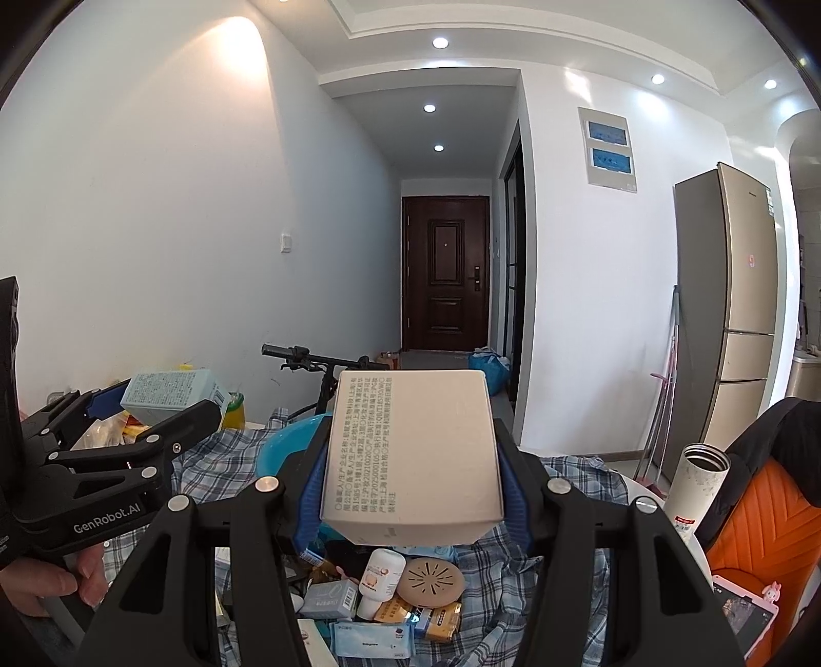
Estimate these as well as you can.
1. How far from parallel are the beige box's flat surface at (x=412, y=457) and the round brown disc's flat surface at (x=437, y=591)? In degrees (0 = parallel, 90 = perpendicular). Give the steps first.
Normal (right, down, forward): [-0.02, -0.68, -0.73]
Other normal: [0.08, -0.99, -0.13]
Result: 40 deg
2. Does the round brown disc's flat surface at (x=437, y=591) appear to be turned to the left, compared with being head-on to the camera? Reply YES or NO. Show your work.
Normal (right, down, forward): [0.08, -0.99, -0.13]
Result: NO
